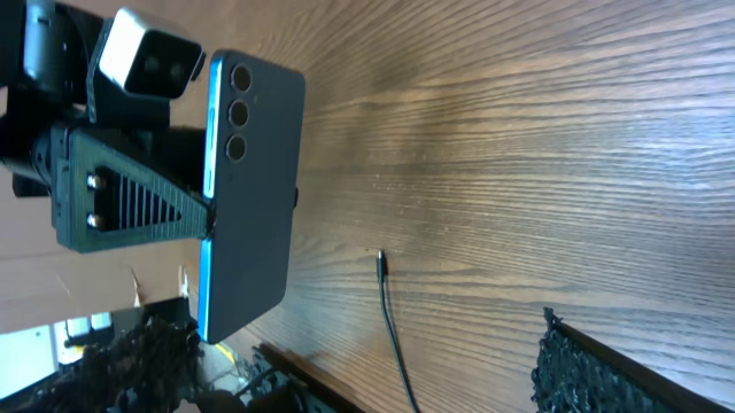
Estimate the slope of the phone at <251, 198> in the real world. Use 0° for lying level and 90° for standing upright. 4 degrees
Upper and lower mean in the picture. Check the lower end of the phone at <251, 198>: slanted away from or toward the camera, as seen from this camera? away
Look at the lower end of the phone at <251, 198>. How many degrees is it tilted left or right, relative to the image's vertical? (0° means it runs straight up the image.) left by 5 degrees
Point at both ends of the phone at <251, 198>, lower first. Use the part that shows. <238, 342> and <265, 56>
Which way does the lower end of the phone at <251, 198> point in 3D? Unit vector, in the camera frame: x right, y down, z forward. (-0.15, 0.97, 0.19)
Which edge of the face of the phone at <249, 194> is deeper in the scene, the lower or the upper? lower
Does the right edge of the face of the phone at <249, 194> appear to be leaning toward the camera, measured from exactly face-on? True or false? false
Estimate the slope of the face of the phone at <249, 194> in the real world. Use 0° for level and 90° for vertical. 66 degrees
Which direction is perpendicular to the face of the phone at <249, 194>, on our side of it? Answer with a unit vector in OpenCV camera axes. (0.91, 0.21, -0.36)
